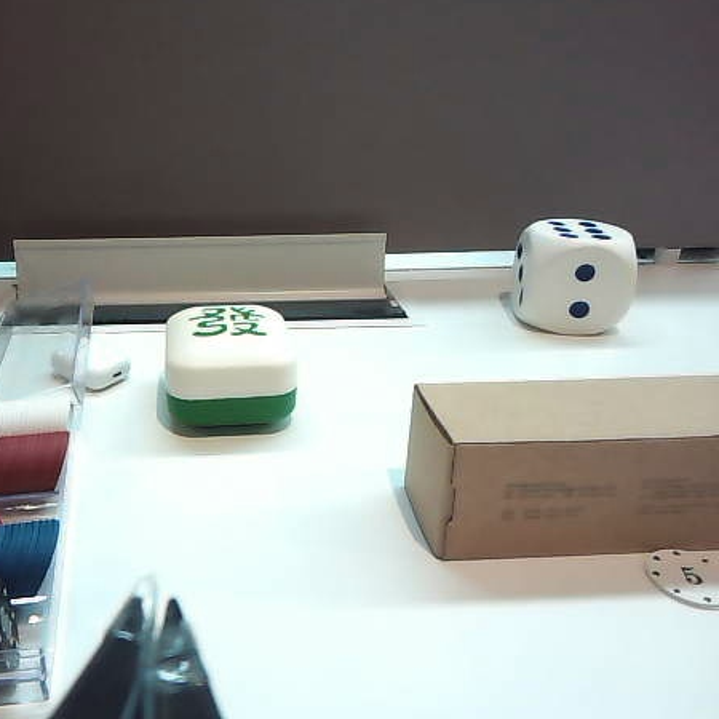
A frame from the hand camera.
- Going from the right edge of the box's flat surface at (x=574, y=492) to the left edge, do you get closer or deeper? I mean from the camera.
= closer
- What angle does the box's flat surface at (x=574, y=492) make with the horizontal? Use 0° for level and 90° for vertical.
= 87 degrees
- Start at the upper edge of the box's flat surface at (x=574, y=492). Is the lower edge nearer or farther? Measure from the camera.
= farther
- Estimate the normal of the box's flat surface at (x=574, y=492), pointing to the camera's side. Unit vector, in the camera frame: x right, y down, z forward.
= x=0.22, y=0.38, z=-0.90
